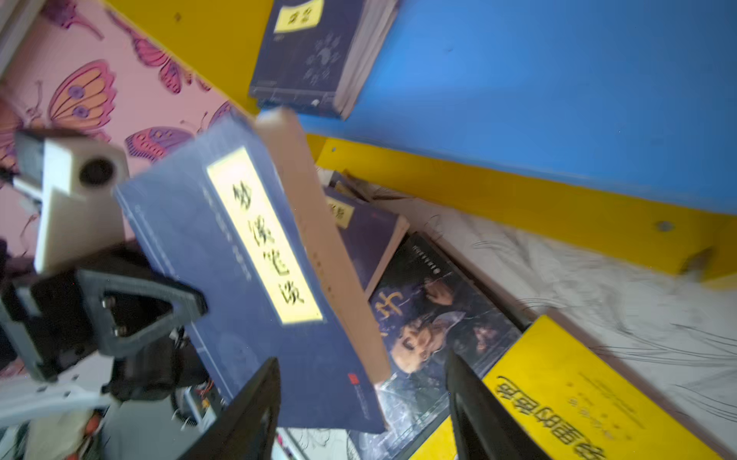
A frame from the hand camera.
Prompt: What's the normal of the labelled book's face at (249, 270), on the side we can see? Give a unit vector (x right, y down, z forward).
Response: x=-0.27, y=0.37, z=-0.89

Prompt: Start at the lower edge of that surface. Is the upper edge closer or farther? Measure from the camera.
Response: closer

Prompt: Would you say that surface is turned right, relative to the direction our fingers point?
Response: no

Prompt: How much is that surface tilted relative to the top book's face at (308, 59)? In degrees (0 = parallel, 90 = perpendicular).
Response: 31 deg

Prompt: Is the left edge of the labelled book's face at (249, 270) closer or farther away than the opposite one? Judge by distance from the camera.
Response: farther away

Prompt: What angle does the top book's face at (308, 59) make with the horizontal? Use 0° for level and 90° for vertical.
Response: 13 deg

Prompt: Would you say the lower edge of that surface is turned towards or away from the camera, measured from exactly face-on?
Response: towards the camera

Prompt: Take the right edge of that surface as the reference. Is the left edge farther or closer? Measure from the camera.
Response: farther

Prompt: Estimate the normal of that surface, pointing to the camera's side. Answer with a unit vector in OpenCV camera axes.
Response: x=-0.57, y=-0.07, z=-0.82

